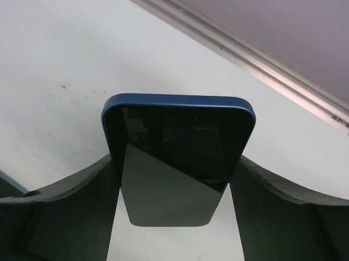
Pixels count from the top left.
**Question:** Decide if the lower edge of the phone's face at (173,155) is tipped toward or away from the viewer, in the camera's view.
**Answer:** away from the viewer

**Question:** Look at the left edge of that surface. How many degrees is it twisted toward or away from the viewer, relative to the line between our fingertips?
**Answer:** 0°

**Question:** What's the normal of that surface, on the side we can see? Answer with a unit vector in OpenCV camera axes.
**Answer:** [-0.02, 0.72, -0.70]

